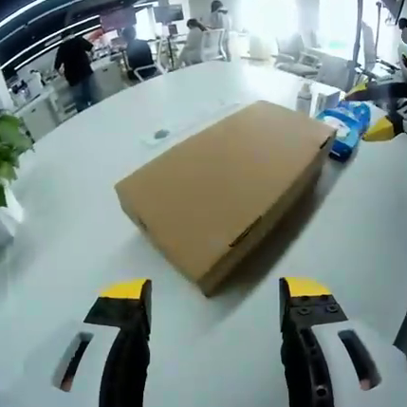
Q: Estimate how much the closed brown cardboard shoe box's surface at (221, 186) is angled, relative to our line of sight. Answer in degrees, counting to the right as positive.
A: -5
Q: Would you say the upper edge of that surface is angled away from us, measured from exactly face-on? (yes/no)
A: Yes.
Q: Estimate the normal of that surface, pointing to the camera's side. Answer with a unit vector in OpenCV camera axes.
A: [-0.13, -0.60, -0.79]
